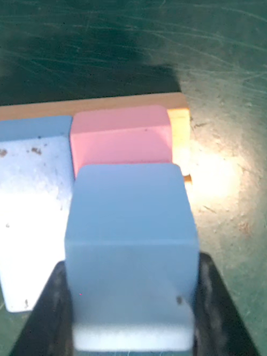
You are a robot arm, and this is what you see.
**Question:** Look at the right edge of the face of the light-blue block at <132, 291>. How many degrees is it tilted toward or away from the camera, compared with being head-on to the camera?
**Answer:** Away by 2 degrees.

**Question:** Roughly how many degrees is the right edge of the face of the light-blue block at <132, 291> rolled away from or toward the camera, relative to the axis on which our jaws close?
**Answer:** 0 degrees.

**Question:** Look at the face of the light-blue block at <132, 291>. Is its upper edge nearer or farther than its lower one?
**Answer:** Nearer.

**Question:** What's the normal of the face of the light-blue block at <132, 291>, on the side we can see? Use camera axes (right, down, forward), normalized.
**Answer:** [0.02, 0.46, -0.89]

